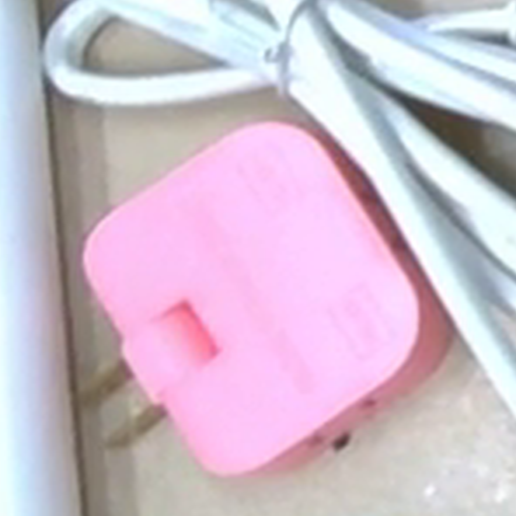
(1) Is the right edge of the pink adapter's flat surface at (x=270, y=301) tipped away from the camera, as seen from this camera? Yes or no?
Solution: No
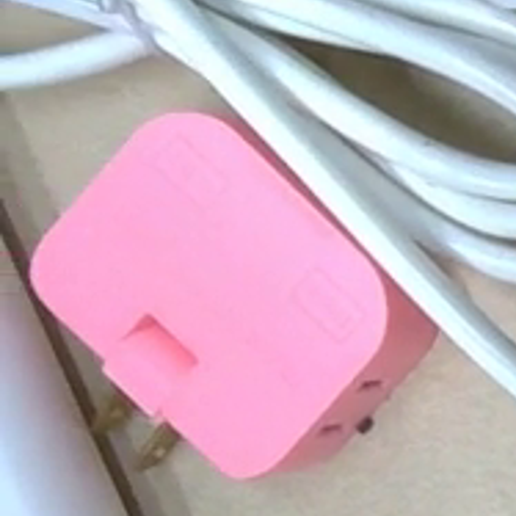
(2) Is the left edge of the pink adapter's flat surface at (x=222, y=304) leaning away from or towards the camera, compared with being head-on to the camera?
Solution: Away from the camera
